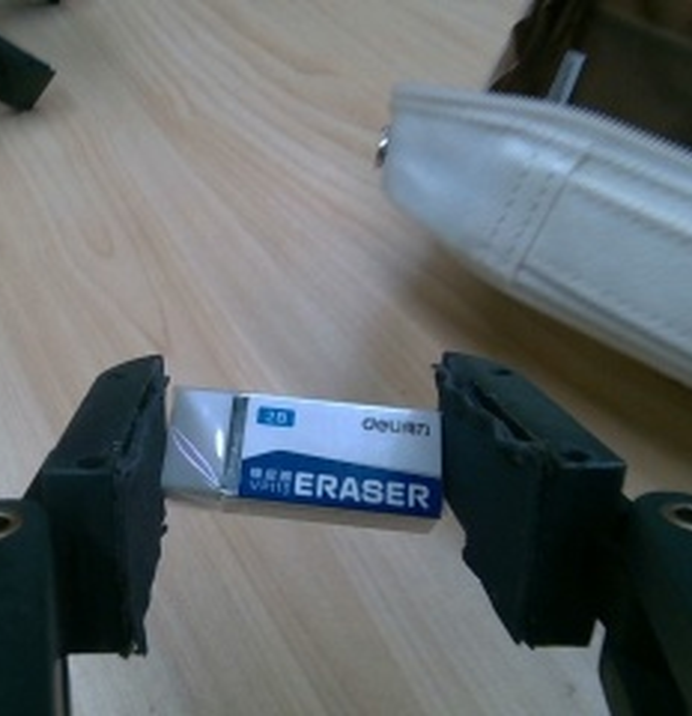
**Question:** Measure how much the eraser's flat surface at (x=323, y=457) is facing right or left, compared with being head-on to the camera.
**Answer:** right by 6°

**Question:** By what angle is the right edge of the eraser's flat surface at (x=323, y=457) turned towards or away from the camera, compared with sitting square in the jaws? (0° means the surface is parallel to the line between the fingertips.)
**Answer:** towards by 1°

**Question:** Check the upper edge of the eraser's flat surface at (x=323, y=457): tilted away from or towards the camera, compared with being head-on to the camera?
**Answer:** away

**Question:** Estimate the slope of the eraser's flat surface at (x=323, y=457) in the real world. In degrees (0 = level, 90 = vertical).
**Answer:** 11°

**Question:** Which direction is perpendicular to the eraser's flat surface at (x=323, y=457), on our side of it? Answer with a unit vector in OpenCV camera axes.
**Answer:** [0.12, -0.41, -0.90]

